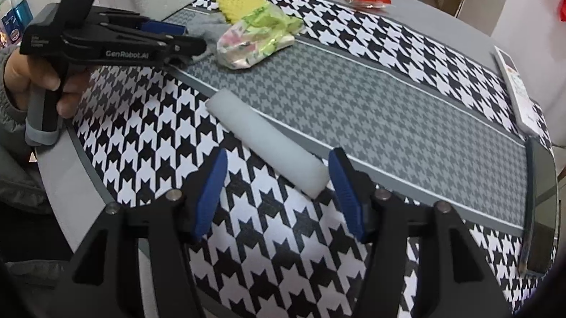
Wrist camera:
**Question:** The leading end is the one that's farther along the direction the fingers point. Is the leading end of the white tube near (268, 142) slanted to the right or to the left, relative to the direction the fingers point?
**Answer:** To the left

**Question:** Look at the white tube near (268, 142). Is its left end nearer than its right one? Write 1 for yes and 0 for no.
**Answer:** 0

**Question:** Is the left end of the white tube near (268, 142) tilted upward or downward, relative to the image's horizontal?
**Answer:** Upward

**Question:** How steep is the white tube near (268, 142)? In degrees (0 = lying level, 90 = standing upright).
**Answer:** 3 deg

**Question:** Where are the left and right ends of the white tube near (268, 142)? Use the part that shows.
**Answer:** (213, 94) and (325, 187)

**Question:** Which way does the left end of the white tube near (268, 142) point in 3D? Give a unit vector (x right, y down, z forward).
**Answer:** [-0.72, -0.60, 0.33]

